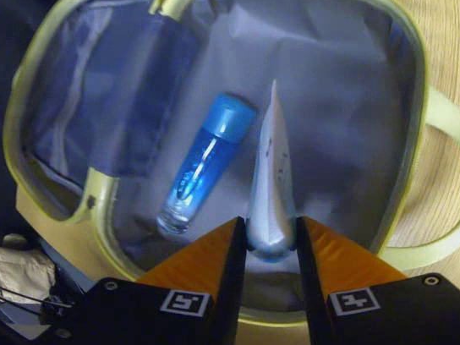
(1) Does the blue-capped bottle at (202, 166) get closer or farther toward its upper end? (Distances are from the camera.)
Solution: closer
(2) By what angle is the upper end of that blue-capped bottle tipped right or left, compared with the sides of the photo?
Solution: right by 28°
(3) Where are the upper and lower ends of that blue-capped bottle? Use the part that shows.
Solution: (240, 97) and (166, 235)
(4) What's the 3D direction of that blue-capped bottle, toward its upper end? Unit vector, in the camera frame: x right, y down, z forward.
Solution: [0.43, -0.86, -0.26]
